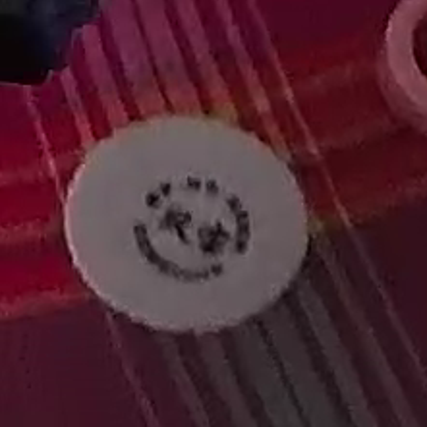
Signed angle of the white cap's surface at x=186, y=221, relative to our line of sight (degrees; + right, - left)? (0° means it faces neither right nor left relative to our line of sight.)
-3
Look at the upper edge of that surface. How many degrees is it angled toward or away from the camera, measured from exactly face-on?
2° away from the camera
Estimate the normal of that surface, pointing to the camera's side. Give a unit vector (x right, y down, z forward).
[-0.03, -0.04, -1.00]
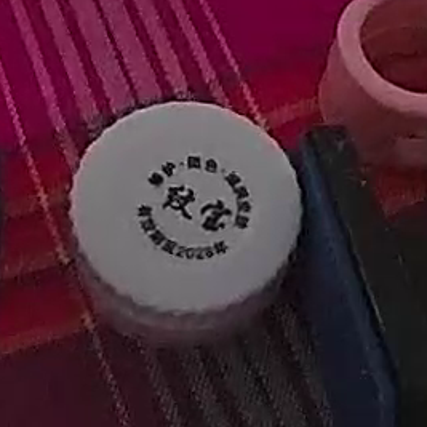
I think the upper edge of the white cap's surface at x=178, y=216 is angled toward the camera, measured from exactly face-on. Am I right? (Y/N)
N
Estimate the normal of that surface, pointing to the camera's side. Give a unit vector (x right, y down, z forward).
[0.09, -0.34, -0.94]
